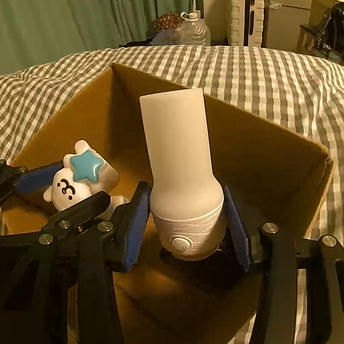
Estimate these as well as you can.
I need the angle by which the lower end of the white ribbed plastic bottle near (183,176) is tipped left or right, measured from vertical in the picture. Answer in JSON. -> {"direction": "right", "degrees": 8}
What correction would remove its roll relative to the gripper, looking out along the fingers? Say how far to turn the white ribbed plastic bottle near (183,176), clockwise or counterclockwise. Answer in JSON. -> {"turn": "clockwise", "degrees": 8}
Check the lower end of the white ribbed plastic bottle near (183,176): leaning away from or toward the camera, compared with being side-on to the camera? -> Away.
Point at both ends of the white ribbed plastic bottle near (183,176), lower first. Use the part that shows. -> (195,260) and (171,91)
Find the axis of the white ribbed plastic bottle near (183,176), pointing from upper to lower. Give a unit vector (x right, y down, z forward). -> x=0.14, y=0.95, z=0.29
